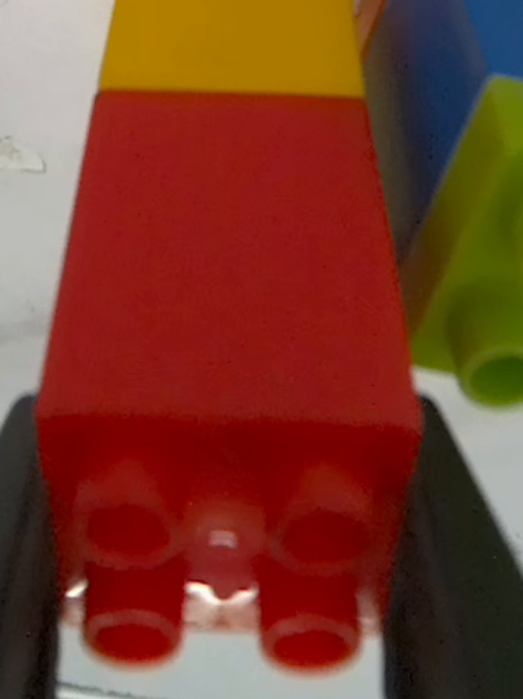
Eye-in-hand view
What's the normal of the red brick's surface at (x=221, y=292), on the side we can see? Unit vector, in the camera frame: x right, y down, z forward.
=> [0.04, -0.62, -0.79]
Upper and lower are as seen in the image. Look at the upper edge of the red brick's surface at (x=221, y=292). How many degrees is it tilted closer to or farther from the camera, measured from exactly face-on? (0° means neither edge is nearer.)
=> farther by 41 degrees
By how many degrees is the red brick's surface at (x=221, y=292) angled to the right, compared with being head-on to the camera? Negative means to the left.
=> 1
